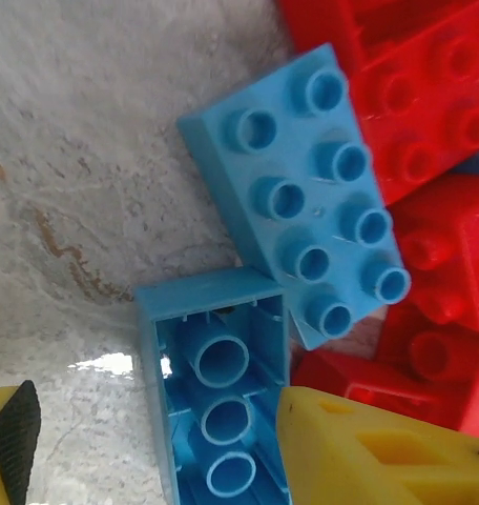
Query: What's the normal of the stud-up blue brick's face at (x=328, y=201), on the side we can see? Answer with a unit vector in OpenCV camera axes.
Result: x=0.35, y=0.27, z=-0.90
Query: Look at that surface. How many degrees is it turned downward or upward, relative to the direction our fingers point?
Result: Upward by 9 degrees
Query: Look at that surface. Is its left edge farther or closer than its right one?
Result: Closer
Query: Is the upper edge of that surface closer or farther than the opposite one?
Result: Closer
